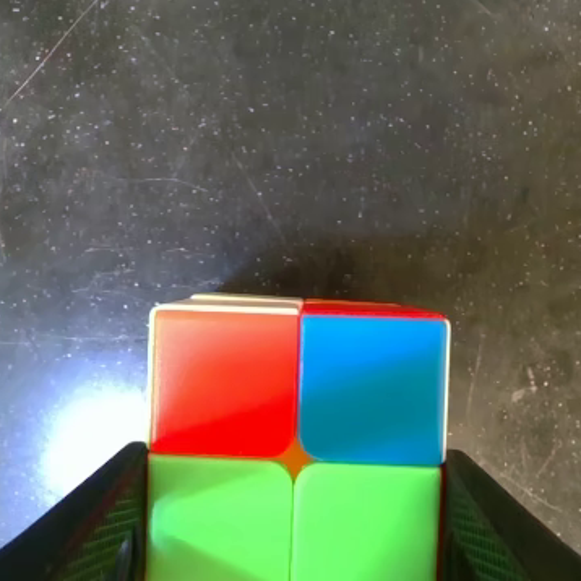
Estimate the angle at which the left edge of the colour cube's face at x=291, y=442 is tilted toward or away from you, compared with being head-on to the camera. away from me by 1 deg
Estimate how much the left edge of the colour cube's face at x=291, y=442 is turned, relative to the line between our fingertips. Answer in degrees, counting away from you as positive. 1
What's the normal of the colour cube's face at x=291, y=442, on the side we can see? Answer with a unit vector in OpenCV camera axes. (-0.02, -0.06, -1.00)
